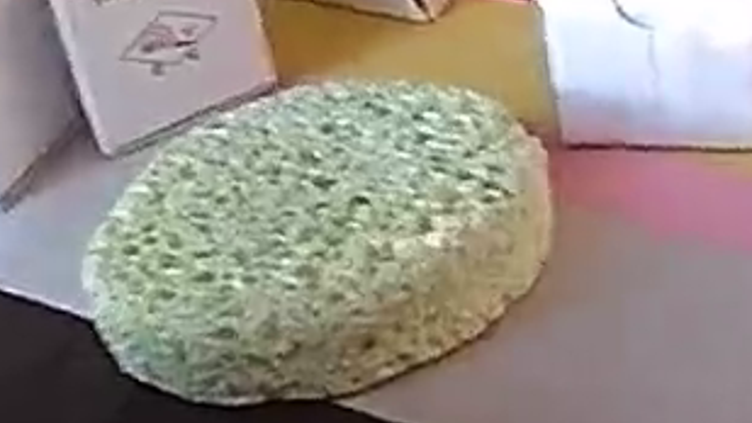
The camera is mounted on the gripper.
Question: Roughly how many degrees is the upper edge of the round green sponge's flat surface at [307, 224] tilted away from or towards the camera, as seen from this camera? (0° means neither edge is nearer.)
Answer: Away from the camera by 59°.

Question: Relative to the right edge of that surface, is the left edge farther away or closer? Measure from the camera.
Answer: Farther away.

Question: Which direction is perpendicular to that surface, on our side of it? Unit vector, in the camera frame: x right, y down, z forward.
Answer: [-0.19, -0.85, -0.50]

